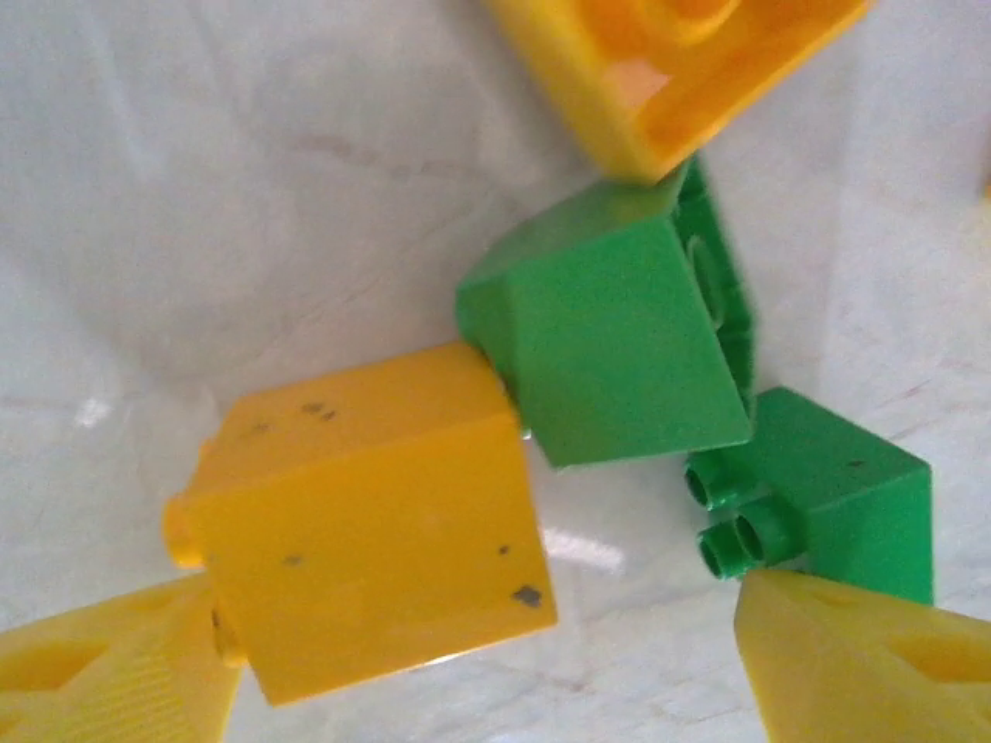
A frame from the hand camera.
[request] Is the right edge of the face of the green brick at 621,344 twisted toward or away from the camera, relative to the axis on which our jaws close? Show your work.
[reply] Normal (right, down, forward): x=-0.26, y=0.48, z=-0.84
Line between the fingertips: x=1.00, y=-0.01, z=0.01
Result: Toward the camera.
